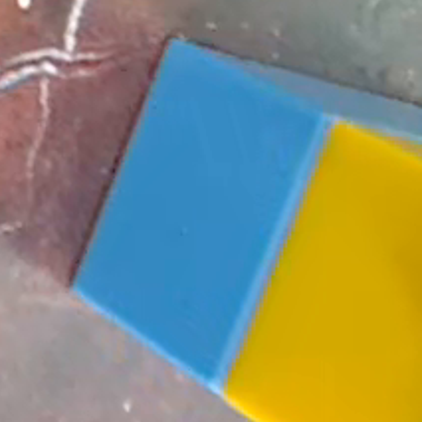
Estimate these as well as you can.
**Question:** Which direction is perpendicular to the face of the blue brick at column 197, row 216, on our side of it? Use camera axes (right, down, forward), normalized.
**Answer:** x=-0.22, y=0.10, z=-0.97

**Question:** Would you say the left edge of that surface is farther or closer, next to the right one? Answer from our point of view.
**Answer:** Farther

